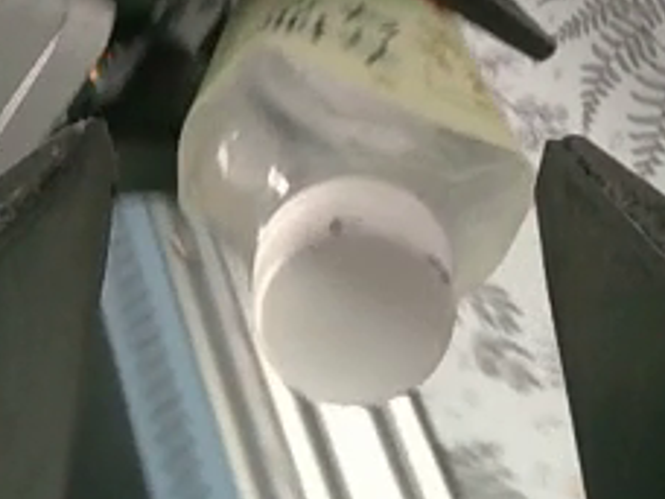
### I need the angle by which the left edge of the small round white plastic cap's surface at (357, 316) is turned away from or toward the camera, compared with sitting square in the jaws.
4 degrees toward the camera

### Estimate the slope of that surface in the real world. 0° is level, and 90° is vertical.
49 degrees

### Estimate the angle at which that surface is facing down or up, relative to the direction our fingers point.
37 degrees up

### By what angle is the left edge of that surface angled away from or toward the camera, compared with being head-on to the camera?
6 degrees toward the camera

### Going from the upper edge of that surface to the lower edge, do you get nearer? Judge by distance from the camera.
No

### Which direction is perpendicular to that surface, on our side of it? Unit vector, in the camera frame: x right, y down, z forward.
[0.07, 0.42, -0.91]

